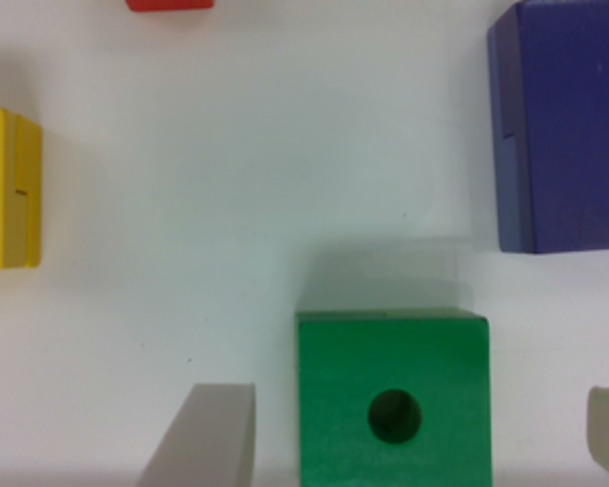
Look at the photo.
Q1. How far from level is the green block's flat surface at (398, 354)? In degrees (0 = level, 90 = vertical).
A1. 1 deg

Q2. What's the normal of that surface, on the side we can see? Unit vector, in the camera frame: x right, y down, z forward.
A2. [0.03, 0.00, -1.00]

